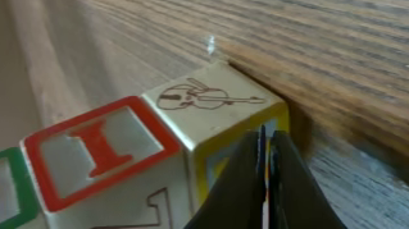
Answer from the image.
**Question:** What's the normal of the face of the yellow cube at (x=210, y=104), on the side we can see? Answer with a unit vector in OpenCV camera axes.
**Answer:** (-0.10, -0.81, -0.57)

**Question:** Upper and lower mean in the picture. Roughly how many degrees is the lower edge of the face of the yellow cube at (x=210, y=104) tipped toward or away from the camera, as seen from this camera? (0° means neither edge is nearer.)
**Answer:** 56° toward the camera

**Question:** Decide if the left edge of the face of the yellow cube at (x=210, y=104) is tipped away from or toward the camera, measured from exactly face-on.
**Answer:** away from the camera

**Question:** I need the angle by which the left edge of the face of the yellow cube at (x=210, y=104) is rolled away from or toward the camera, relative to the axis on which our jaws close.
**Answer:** 2° away from the camera

